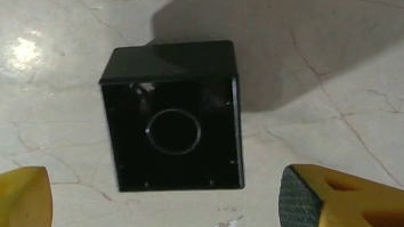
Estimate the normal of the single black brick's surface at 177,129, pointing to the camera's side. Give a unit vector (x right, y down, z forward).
(-0.03, 0.49, -0.87)
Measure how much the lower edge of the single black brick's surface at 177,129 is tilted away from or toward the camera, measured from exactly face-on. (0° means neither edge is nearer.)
Away by 31°.
